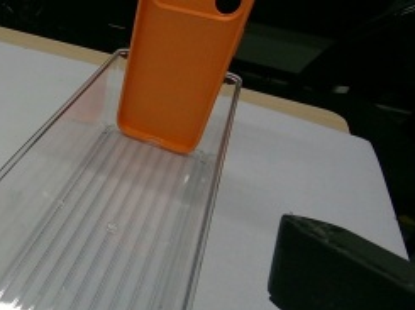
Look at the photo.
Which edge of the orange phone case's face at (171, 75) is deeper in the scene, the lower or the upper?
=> the lower edge
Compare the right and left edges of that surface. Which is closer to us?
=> the right edge
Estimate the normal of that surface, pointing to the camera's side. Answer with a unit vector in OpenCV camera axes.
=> [-0.16, 0.48, -0.86]
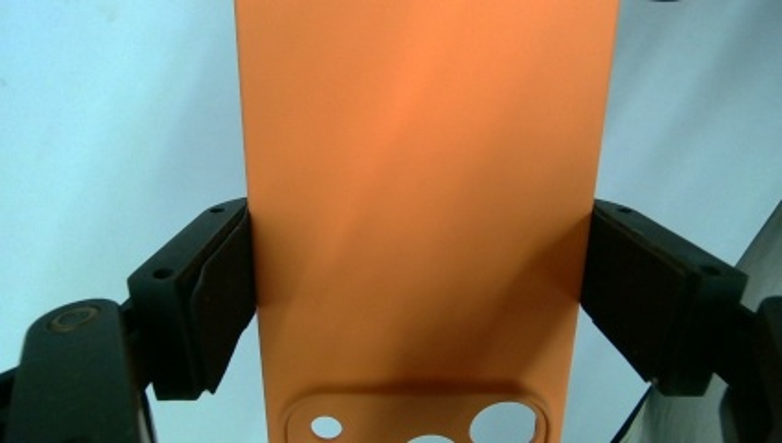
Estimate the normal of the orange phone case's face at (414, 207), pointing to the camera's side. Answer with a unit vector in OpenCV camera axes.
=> [0.01, 0.24, -0.97]
